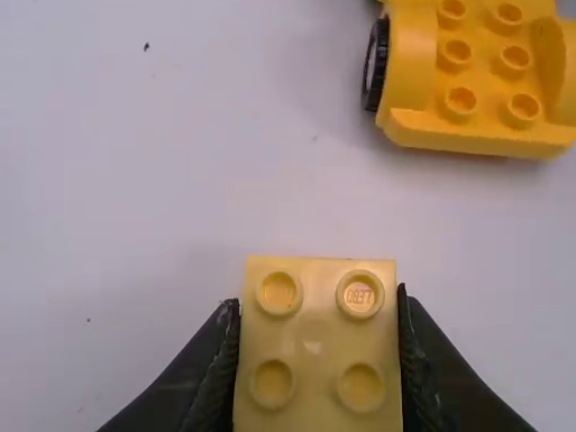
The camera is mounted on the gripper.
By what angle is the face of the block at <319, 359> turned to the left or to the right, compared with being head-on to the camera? 2 deg to the left
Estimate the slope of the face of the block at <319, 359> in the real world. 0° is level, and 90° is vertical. 6 deg
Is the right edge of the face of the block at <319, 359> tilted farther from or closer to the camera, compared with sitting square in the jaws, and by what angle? 3 deg closer to the camera
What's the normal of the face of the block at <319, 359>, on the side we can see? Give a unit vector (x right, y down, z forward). x=-0.09, y=-0.29, z=-0.95
